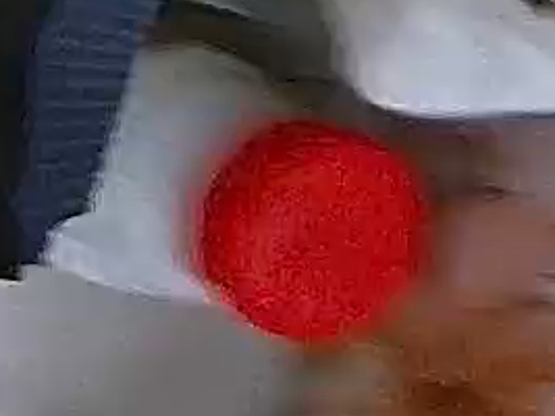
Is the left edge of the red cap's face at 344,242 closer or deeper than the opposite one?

Closer.

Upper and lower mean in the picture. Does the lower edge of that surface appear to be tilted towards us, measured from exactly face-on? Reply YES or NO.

NO

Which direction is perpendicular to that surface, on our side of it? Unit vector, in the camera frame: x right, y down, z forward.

[0.52, 0.28, -0.81]

